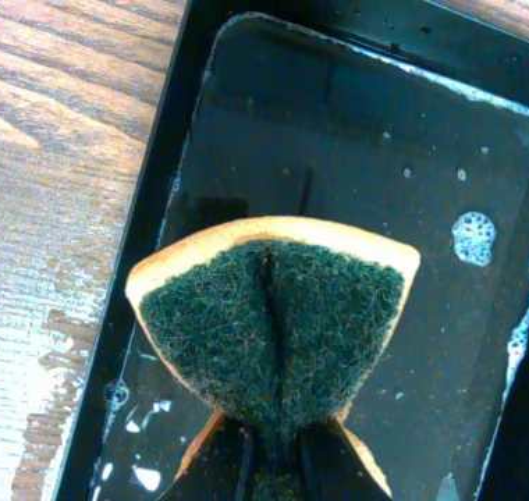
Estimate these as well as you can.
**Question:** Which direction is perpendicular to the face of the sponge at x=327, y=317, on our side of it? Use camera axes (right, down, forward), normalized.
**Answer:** x=-0.05, y=-0.28, z=-0.96

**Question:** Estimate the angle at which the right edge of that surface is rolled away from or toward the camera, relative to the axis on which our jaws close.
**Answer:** toward by 2 degrees

